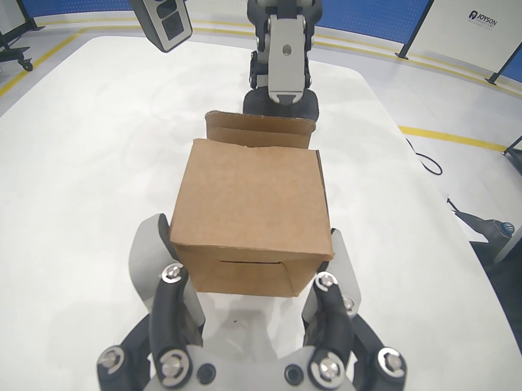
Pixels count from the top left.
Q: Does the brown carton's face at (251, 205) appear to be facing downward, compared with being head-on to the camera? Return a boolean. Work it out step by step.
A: Normal (right, down, forward): (0.07, -0.67, -0.74)
Result: False
